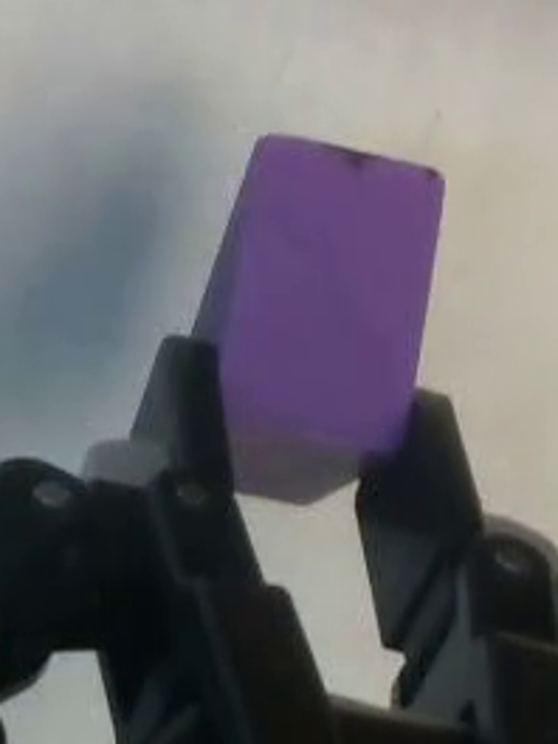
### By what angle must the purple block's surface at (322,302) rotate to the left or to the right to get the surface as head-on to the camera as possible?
Turn it left by 16 deg.

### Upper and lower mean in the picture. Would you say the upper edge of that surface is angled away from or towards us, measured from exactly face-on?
Away.

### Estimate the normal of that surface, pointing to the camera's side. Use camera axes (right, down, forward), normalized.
(0.22, -0.40, -0.89)

